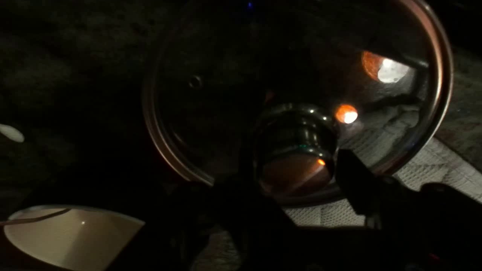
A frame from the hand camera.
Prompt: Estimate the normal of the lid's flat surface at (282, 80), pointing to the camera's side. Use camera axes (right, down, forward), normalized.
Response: [-0.07, 0.61, -0.79]

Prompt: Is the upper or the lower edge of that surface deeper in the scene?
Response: the lower edge

